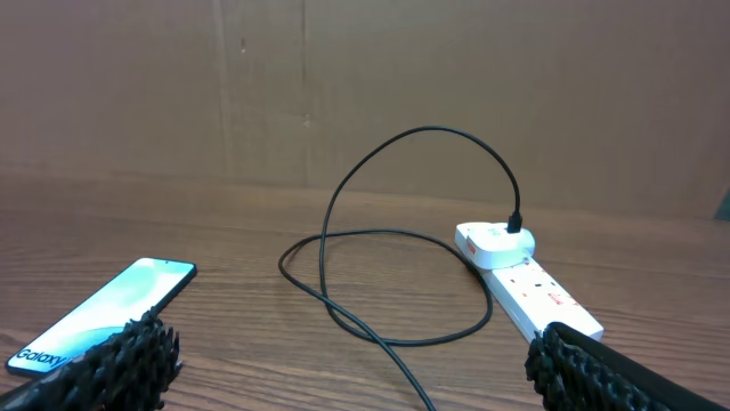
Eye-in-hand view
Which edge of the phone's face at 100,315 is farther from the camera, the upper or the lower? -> Upper
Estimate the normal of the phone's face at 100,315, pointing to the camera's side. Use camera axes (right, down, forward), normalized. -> (0.02, -0.90, -0.44)
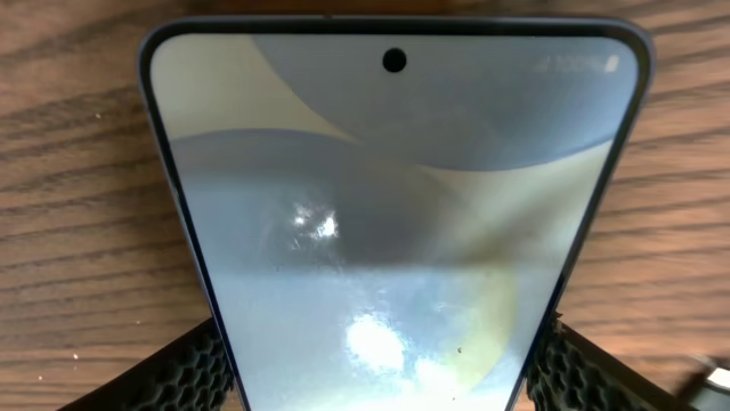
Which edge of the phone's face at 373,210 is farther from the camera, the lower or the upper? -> Lower
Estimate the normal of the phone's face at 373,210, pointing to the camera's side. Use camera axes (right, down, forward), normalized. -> (0.00, 0.47, -0.88)
